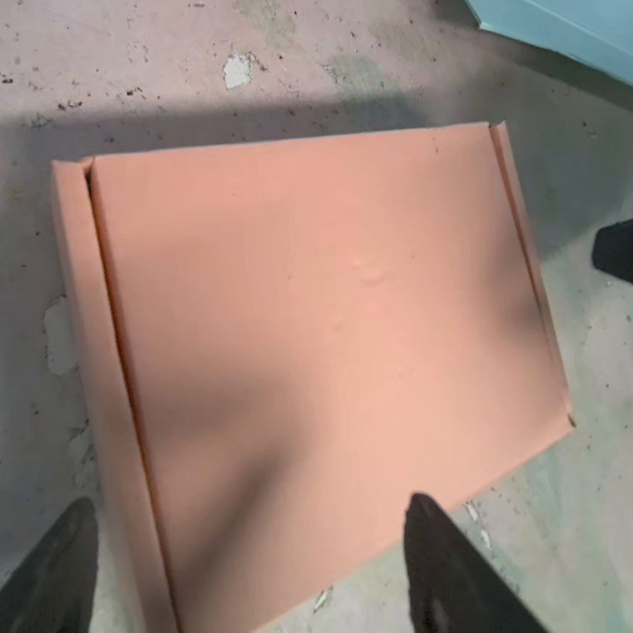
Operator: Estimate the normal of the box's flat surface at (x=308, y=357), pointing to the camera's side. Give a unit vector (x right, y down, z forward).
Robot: [0.57, -0.08, -0.82]
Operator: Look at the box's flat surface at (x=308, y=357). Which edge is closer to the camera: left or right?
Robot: the left edge
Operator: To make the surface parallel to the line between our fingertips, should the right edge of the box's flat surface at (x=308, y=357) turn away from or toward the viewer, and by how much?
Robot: turn it 26° toward the viewer
